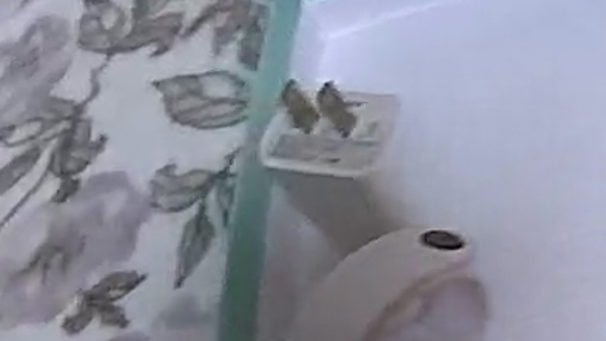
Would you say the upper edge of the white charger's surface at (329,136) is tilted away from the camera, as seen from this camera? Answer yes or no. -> Yes
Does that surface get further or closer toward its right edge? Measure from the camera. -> Closer
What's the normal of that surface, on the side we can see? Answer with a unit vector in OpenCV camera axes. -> (-0.49, -0.53, -0.69)
